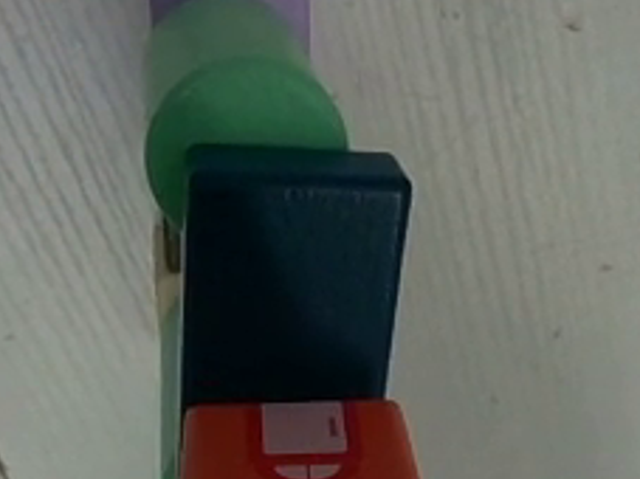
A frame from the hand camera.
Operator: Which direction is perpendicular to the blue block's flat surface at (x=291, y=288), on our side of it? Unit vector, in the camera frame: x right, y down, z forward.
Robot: x=0.13, y=0.35, z=-0.93
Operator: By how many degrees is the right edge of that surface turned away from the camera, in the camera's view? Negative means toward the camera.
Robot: 7
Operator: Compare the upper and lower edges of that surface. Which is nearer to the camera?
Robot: Upper.
